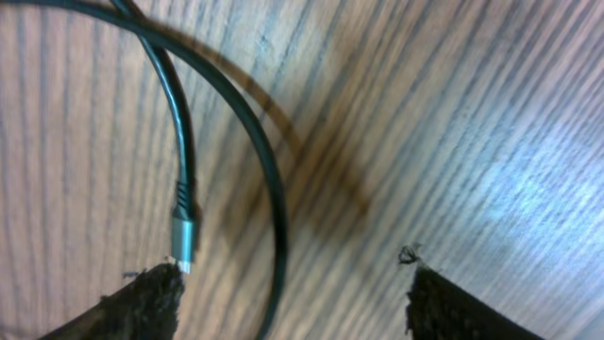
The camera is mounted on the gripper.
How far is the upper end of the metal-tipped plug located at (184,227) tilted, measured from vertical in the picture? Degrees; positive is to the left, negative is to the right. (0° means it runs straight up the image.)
-2
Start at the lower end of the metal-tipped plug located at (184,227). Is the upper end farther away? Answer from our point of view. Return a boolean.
false
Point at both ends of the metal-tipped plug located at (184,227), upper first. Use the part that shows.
(186,182) and (182,273)
